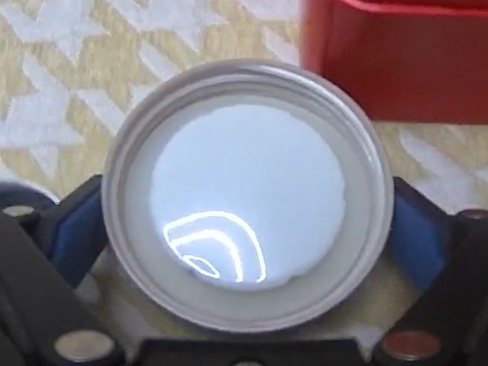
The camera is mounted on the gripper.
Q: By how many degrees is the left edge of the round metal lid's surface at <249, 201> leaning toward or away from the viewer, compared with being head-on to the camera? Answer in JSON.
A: {"direction": "away", "degrees": 3}
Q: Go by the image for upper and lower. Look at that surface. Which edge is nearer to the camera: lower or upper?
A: The lower edge
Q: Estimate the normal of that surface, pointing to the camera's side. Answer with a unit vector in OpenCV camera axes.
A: x=-0.07, y=-0.21, z=-0.98
